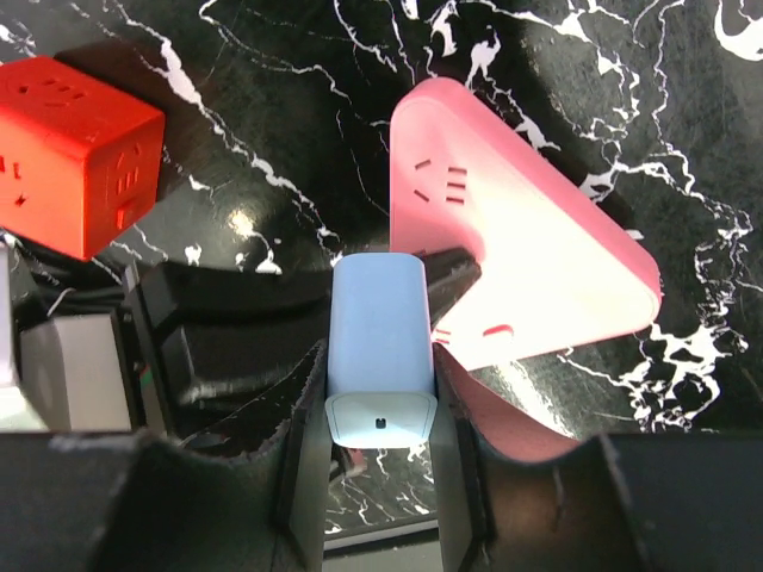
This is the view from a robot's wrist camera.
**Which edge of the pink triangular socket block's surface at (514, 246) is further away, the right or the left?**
left

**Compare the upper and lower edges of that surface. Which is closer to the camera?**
upper

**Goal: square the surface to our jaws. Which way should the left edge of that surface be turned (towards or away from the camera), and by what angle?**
turn it towards the camera by 21 degrees

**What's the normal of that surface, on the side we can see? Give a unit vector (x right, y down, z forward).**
(-0.37, 0.53, -0.76)

